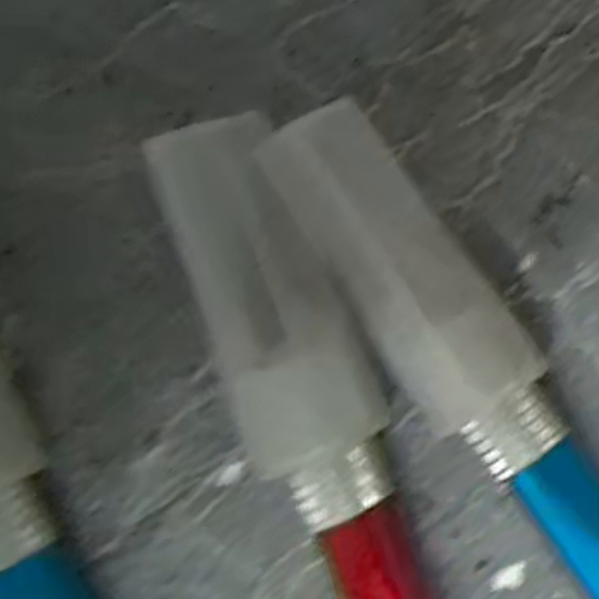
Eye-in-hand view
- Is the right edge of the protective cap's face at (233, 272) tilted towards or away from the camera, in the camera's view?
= Towards the camera.
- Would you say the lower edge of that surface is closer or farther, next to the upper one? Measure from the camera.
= Farther.
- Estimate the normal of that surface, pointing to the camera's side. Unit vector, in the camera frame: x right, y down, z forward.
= (-0.75, 0.11, -0.66)
